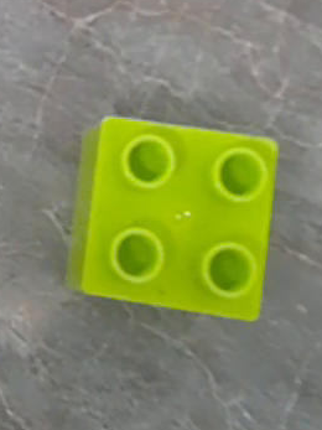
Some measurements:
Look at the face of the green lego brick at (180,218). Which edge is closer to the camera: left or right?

the left edge

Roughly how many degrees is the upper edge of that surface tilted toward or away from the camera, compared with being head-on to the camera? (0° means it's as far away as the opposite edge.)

3° away from the camera

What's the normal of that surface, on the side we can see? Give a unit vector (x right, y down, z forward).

x=0.26, y=-0.05, z=-0.97

